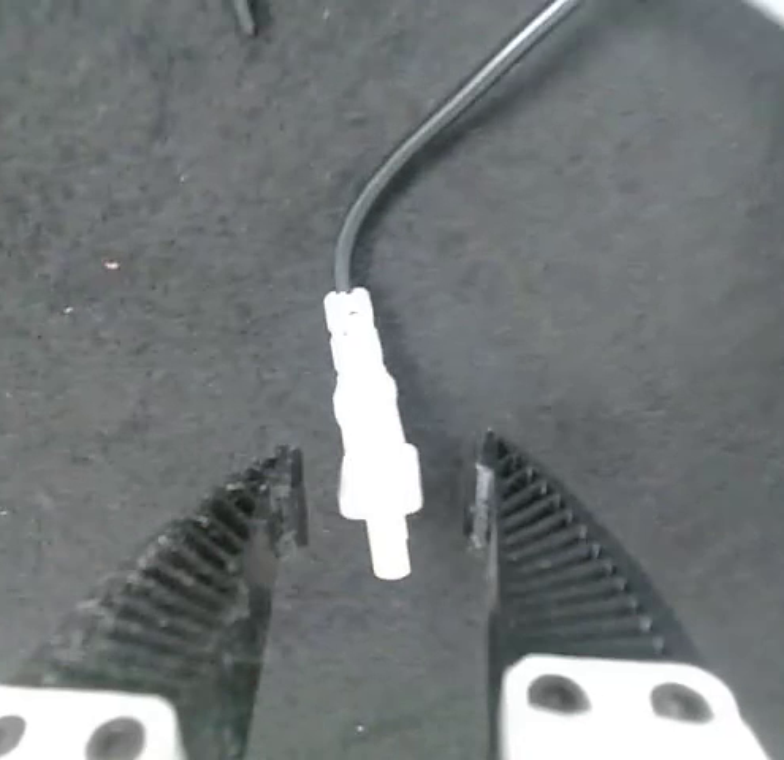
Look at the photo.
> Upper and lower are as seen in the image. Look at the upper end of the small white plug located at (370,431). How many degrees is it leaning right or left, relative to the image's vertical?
9° left
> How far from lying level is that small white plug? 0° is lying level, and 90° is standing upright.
25°
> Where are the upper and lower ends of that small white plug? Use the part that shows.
(347,290) and (394,579)
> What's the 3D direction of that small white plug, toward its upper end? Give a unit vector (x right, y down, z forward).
[-0.16, -0.99, -0.02]
